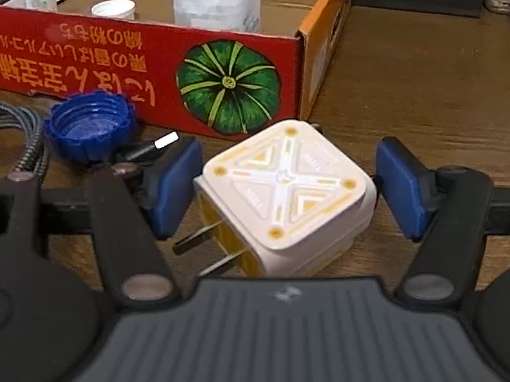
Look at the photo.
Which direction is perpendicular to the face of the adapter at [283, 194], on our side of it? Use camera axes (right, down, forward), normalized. (0.01, -0.65, -0.76)
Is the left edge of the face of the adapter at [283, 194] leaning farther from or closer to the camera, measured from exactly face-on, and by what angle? 4° closer
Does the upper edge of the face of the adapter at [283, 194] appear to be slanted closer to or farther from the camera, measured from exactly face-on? Farther
